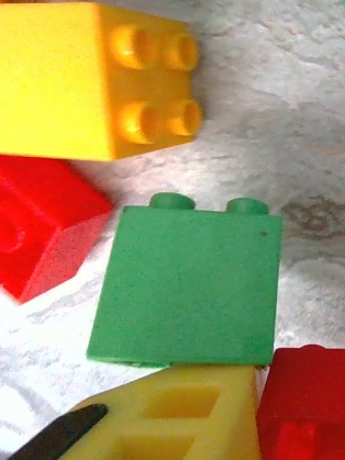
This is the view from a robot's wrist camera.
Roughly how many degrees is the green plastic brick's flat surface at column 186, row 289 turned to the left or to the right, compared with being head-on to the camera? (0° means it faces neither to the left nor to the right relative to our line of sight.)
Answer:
11° to the left
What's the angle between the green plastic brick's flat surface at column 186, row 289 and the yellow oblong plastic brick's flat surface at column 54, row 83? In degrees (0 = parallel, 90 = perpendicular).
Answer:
39°
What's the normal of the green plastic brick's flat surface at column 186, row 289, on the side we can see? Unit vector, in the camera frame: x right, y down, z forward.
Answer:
(-0.22, -0.26, -0.94)
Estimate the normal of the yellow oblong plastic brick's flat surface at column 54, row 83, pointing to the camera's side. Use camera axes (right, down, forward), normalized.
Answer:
(-0.54, 0.30, -0.78)
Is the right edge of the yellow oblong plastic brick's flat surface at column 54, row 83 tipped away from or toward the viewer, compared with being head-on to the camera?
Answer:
Toward the viewer
